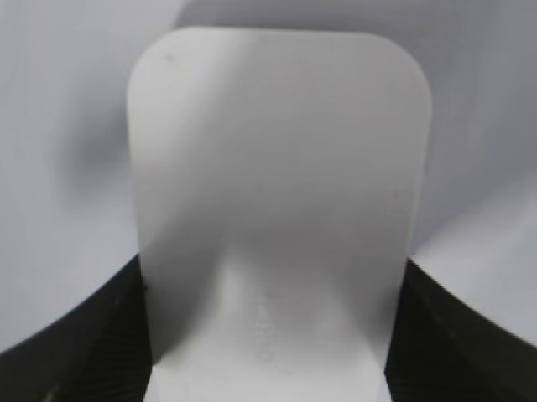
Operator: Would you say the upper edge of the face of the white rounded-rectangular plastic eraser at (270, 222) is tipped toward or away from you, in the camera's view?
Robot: toward me
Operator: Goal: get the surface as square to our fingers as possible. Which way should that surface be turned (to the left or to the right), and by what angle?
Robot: turn it to the right by 4 degrees
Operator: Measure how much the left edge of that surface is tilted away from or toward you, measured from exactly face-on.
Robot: away from me by 3 degrees
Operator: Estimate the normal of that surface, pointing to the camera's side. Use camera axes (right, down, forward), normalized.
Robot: [-0.05, 0.35, -0.94]
